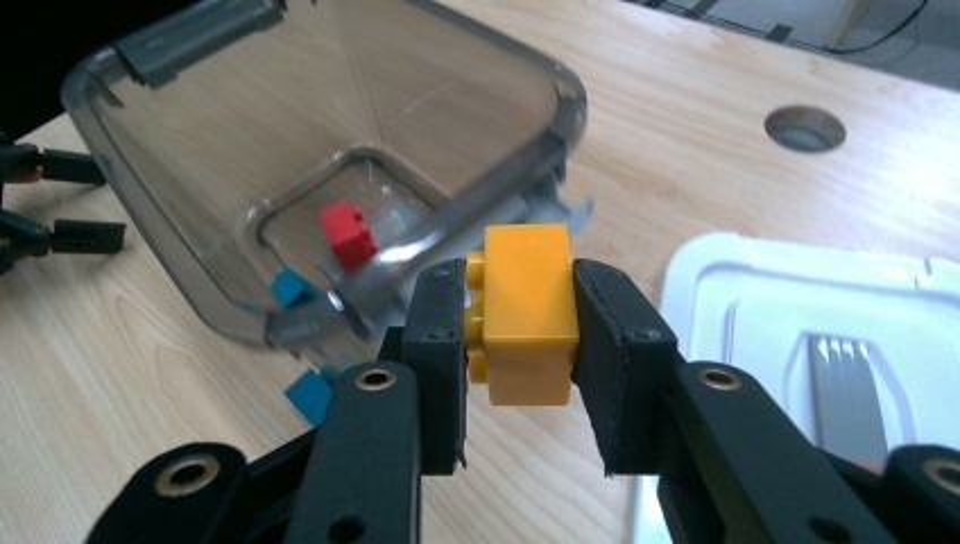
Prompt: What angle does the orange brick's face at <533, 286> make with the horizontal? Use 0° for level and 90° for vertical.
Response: 8 deg.

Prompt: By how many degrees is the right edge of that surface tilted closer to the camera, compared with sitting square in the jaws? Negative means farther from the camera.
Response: 2

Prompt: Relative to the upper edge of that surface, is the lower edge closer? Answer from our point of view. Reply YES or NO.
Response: YES

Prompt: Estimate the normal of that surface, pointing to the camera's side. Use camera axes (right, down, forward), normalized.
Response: (-0.02, -0.64, -0.77)

